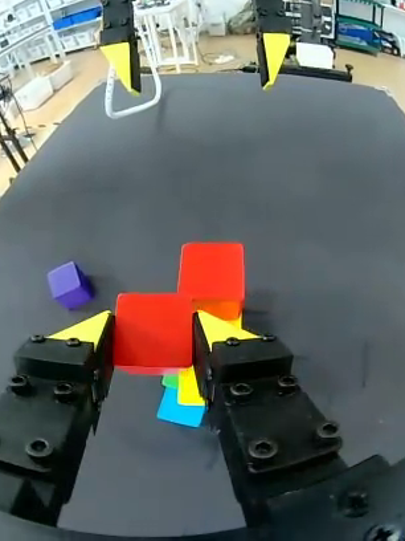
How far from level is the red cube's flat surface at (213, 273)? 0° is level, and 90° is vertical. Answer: 0 deg
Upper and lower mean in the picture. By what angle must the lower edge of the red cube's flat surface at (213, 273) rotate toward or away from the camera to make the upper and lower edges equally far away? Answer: turn it 28 deg away from the camera
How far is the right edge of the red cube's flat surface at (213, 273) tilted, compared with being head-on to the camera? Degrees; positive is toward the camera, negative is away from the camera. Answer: 2
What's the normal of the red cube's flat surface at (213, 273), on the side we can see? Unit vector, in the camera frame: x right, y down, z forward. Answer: x=-0.07, y=-0.48, z=-0.88
